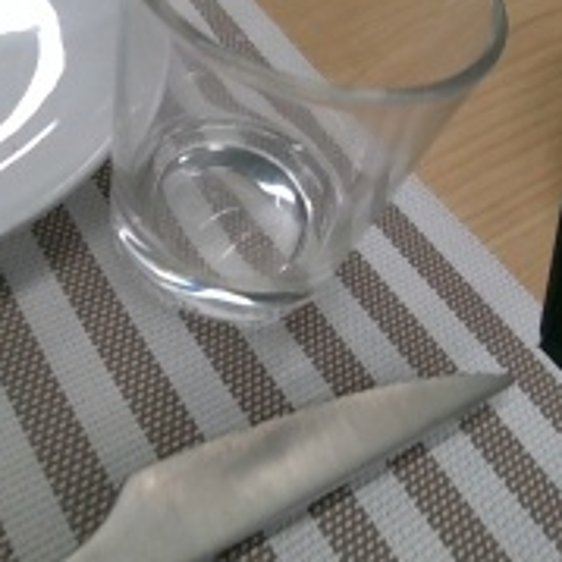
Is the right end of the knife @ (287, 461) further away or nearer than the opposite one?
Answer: Further away.
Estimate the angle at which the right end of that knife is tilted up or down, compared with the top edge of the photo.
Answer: Up by 22°.
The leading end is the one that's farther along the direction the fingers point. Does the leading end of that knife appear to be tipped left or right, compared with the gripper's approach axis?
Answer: Right.
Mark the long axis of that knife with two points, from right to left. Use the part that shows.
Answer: (507, 372) and (64, 549)
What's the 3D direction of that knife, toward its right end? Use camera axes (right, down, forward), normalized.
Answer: [0.87, -0.27, 0.41]
